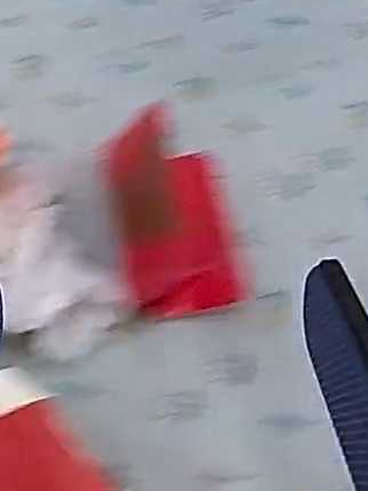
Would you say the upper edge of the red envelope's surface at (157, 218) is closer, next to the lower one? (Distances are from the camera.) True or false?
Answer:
false
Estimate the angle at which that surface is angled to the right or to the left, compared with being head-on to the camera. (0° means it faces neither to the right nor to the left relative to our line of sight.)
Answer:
left by 56 deg
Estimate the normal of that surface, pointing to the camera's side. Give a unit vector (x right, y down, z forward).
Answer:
(-0.80, -0.07, -0.59)
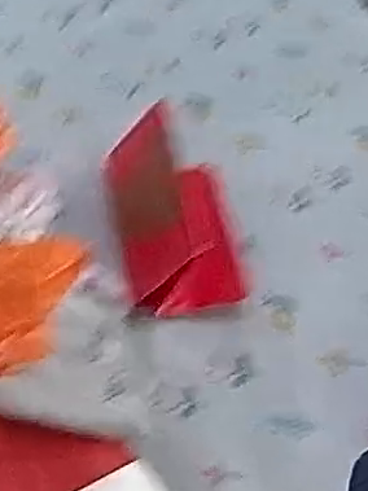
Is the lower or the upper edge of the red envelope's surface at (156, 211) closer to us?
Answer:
lower
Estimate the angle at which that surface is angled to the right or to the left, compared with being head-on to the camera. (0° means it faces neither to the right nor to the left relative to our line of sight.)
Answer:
left by 57 deg
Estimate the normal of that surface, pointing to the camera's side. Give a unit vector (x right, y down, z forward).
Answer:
(-0.80, -0.19, -0.57)
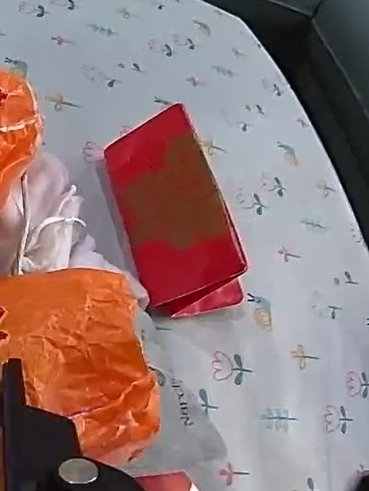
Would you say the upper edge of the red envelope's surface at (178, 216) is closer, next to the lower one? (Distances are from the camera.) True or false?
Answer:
false
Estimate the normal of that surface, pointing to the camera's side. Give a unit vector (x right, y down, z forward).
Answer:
(-0.49, -0.15, -0.86)
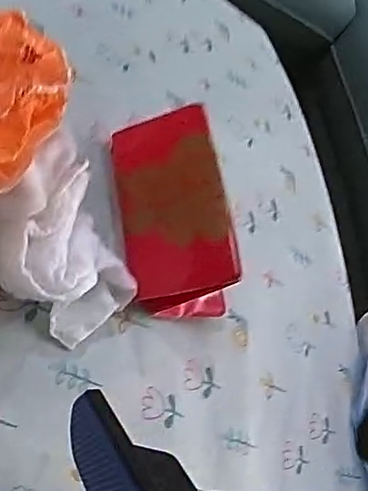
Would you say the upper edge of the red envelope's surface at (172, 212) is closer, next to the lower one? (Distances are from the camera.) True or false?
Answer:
false
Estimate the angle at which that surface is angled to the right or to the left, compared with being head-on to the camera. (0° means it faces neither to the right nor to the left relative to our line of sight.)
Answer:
left by 25 deg
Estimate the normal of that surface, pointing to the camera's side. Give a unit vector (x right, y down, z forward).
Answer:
(-0.38, -0.27, -0.88)
